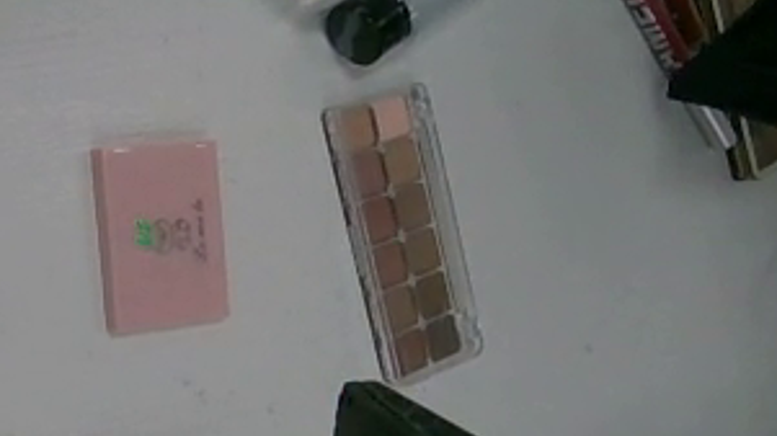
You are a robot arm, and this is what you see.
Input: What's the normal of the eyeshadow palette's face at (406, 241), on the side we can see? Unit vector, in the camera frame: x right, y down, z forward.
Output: [0.66, -0.02, -0.75]
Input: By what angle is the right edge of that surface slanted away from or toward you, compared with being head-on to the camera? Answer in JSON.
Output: {"direction": "away", "degrees": 42}
